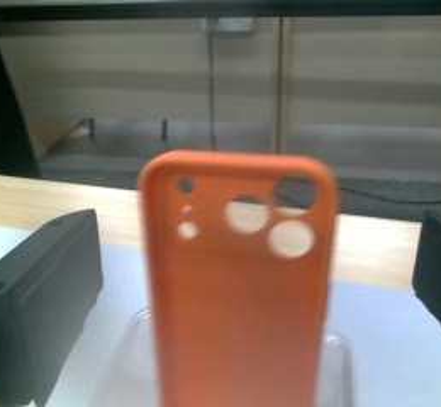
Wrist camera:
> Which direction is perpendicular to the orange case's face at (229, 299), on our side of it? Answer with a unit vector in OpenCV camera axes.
x=-0.21, y=0.33, z=-0.92
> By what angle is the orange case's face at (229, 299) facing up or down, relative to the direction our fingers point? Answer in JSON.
{"direction": "down", "degrees": 2}
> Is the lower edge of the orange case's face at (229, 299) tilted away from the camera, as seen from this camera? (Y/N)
Y
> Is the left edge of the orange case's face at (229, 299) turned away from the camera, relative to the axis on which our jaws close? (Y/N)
Y
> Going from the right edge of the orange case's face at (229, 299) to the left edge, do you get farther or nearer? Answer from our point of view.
Farther.
